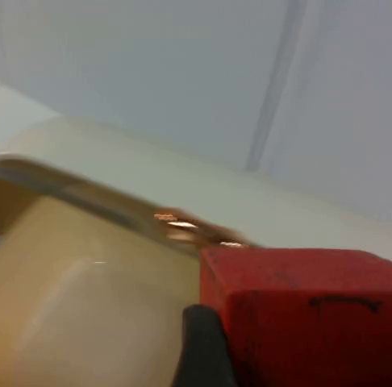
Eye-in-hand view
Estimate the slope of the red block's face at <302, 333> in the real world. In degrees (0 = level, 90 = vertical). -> 49°.
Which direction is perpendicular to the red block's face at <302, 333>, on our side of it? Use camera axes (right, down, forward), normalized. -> x=0.05, y=0.06, z=-1.00
